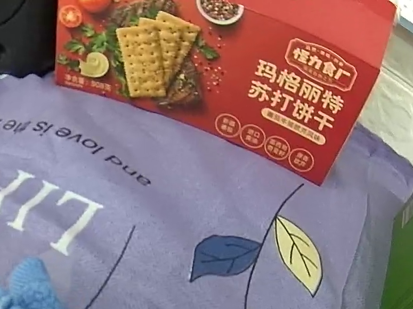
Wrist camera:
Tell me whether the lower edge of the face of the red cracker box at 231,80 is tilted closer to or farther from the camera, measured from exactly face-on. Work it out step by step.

Normal (right, down, forward): [-0.27, 0.42, -0.87]
Result: Farther from the camera

